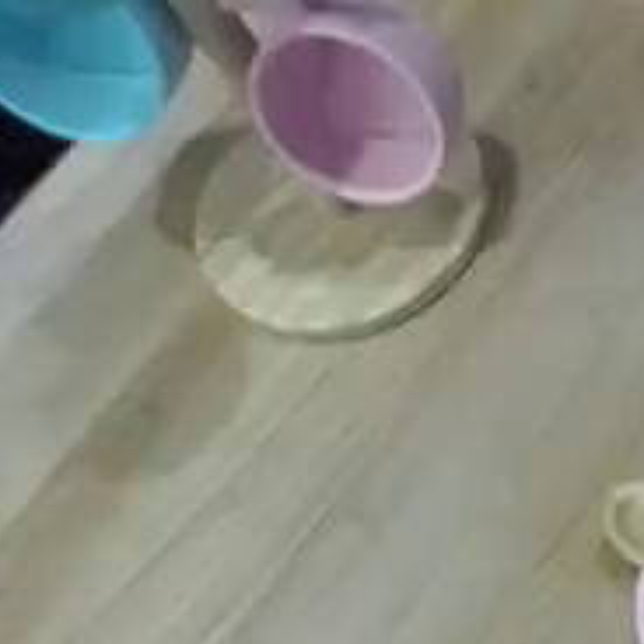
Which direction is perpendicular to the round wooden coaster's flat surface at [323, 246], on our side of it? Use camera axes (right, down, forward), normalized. (-0.42, -0.53, -0.74)
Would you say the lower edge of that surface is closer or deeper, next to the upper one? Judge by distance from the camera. Closer
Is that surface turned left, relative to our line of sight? Yes
